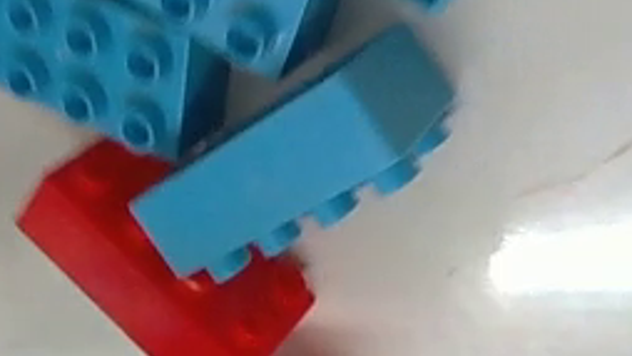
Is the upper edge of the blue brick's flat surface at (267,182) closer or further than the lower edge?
Closer
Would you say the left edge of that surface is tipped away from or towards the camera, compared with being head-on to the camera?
Away
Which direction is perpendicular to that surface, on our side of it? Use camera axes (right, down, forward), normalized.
[-0.43, 0.45, -0.78]
